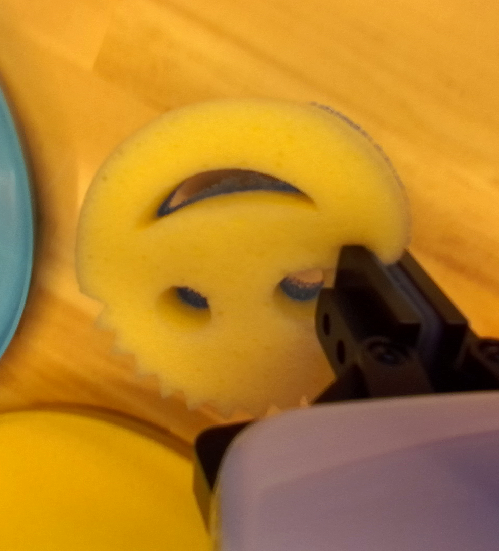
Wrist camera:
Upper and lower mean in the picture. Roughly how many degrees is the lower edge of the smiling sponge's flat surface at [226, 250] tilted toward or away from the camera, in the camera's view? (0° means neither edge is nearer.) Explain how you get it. Normal (right, down, forward): [-0.05, 0.47, -0.88]
Result: Away from the camera by 25°
